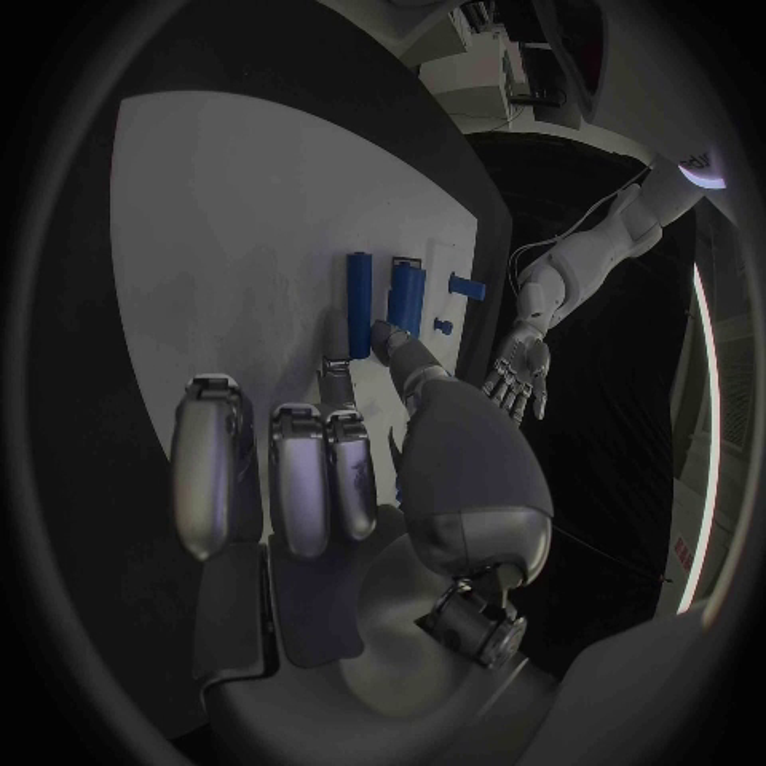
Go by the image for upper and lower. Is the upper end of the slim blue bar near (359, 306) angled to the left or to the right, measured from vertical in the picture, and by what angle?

0°

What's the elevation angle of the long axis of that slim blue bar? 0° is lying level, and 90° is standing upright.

7°

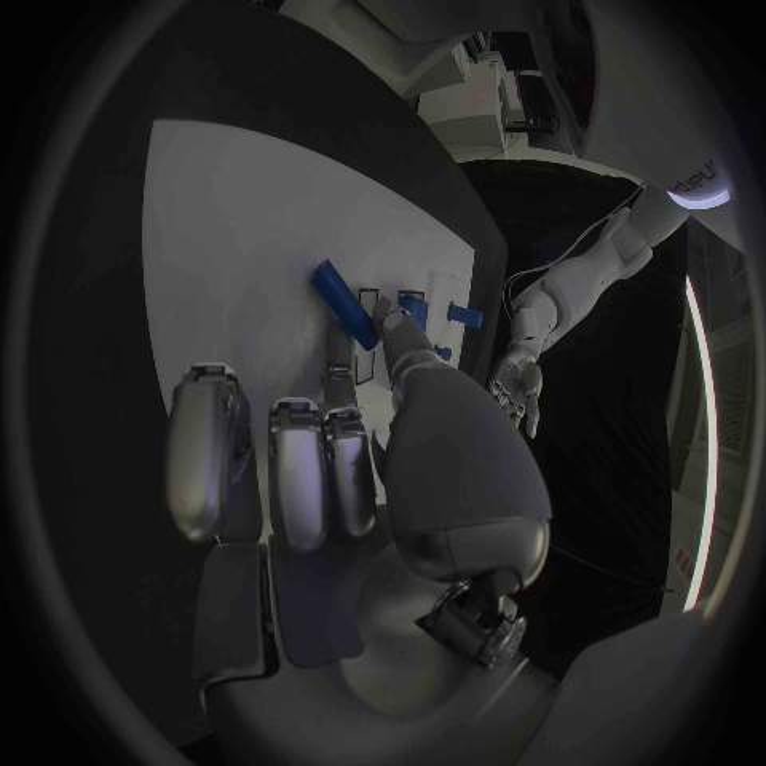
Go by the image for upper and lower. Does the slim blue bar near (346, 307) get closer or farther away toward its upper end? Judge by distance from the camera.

closer

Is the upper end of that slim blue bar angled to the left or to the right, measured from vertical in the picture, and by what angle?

36° left

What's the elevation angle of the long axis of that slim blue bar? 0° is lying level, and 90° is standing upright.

13°

